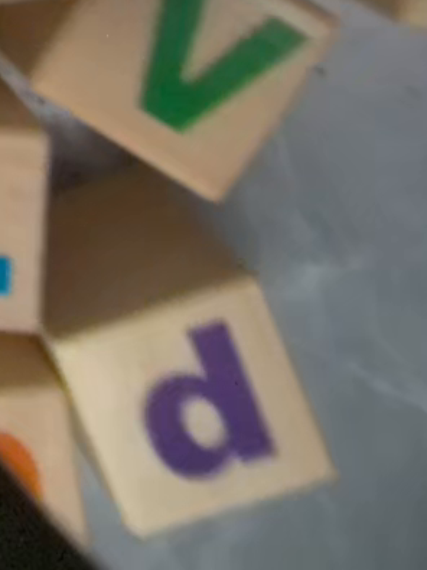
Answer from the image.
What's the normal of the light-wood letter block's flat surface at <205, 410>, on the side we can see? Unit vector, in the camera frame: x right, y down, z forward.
[0.46, 0.49, -0.74]

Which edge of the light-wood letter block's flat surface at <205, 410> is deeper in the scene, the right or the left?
the right edge

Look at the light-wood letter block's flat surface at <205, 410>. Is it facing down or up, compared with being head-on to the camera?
down

